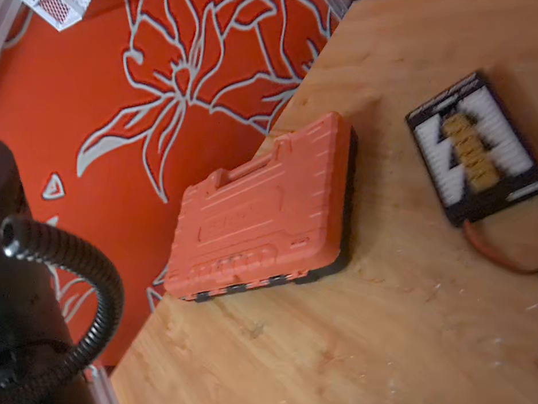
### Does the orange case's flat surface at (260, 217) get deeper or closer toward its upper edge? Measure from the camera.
deeper

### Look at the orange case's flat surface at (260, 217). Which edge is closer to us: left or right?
right

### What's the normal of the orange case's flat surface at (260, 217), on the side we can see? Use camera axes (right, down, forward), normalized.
(-0.59, -0.50, -0.63)

